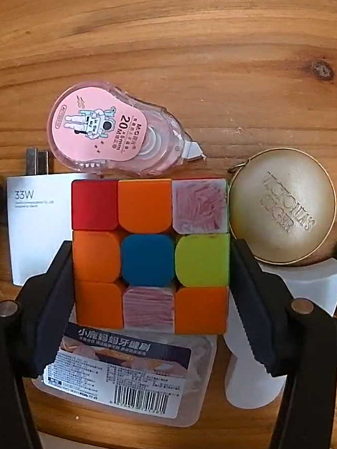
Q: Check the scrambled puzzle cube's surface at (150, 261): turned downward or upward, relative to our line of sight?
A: Down.
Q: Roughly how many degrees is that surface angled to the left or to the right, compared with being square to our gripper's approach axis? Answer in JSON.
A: {"direction": "left", "degrees": 7}
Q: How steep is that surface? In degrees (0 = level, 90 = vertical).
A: 4 degrees.
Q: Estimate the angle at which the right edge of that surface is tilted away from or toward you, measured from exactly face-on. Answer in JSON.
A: {"direction": "toward", "degrees": 8}
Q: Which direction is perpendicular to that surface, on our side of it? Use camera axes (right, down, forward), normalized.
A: x=-0.07, y=0.14, z=-0.99
